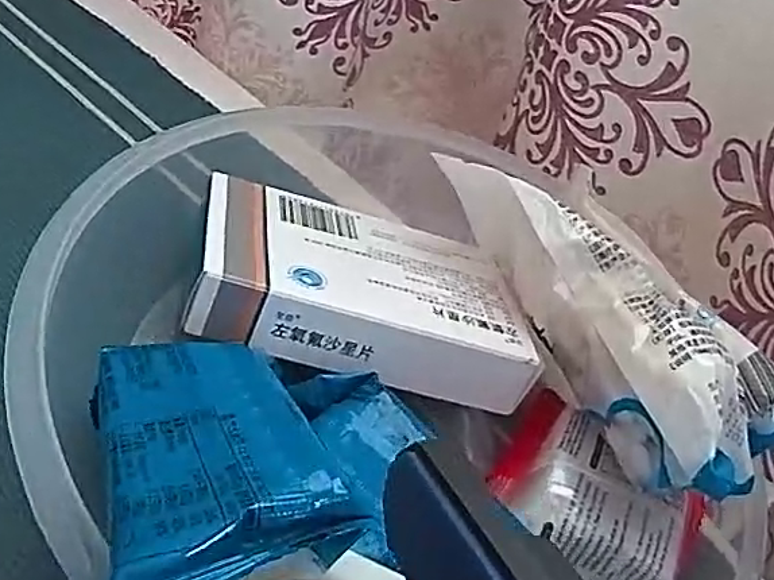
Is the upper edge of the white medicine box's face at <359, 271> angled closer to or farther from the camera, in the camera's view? farther
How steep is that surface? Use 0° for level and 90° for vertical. 13 degrees
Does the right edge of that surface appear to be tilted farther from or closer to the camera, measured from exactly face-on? farther
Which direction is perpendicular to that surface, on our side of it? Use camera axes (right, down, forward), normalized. x=0.38, y=-0.81, z=-0.46
